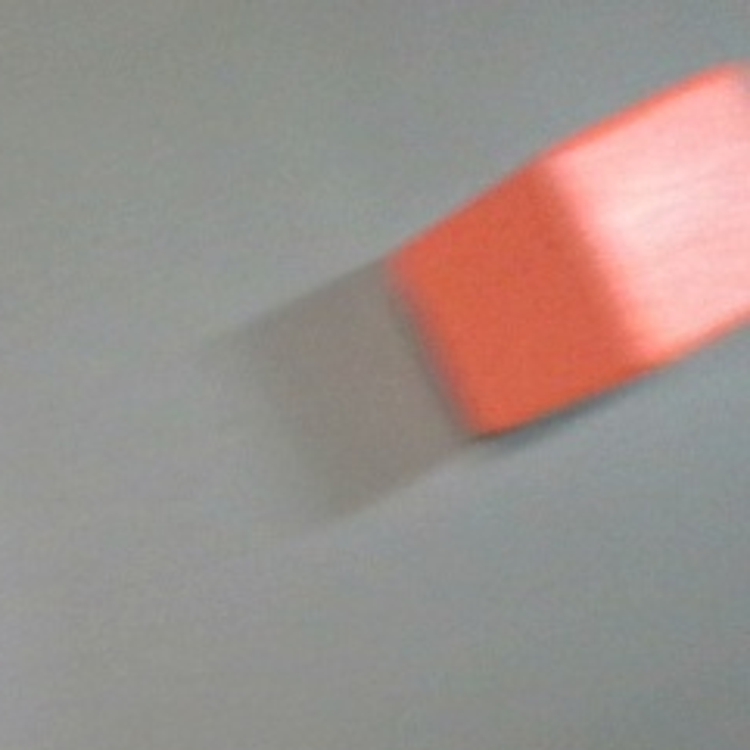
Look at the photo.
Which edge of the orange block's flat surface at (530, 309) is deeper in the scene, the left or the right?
Left.

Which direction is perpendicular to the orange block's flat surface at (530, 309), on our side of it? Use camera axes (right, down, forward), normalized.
x=-0.60, y=0.33, z=-0.73

